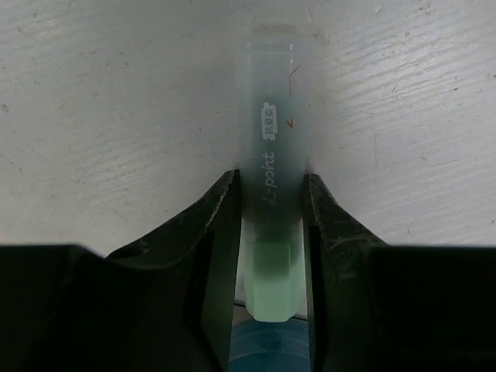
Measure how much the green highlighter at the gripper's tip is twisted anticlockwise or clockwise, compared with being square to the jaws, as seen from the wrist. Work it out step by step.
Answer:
Ends: upper (x=274, y=28); lower (x=270, y=322)
Axis, lower to upper (right, down, forward): (-0.01, -0.91, -0.42)
Fingers: (0.07, -0.84, 0.53)
Result: 2° clockwise
